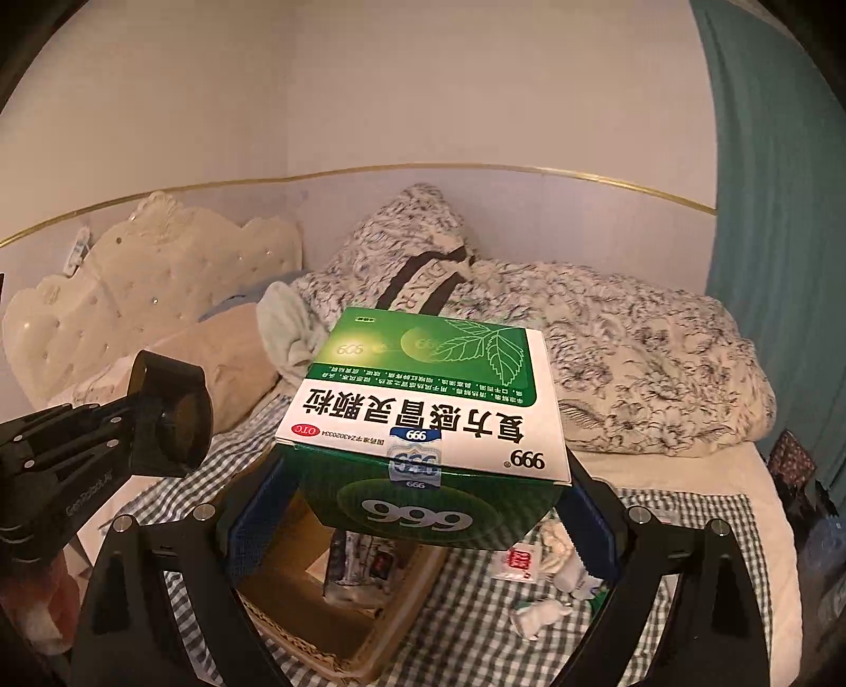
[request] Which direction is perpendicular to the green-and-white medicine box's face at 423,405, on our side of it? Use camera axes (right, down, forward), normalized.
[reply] [0.04, -0.75, -0.66]
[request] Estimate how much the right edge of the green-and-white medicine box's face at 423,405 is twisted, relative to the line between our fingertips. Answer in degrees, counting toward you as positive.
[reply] -2
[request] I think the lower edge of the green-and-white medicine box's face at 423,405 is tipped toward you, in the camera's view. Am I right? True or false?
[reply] true
